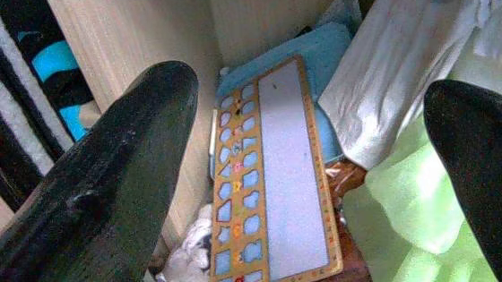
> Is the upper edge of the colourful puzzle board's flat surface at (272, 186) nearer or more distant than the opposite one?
more distant
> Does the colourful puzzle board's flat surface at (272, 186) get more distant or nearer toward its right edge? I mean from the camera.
nearer
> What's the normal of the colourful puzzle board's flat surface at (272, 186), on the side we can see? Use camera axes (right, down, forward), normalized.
[-0.59, -0.41, -0.70]
